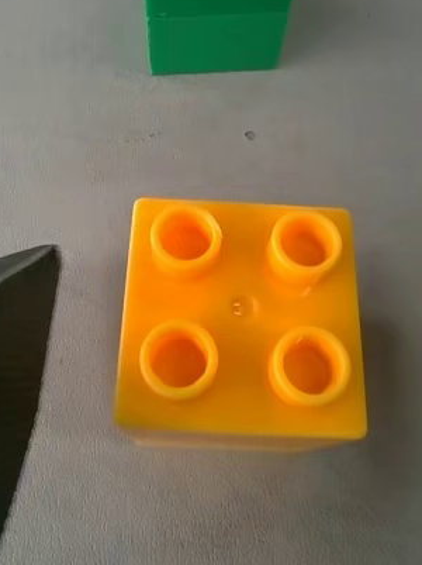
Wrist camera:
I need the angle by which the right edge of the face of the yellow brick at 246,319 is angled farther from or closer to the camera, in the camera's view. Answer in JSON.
{"direction": "farther", "degrees": 6}
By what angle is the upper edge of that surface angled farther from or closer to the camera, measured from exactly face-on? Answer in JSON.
{"direction": "farther", "degrees": 15}
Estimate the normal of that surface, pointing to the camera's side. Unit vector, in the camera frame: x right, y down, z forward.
x=0.04, y=-0.32, z=-0.95
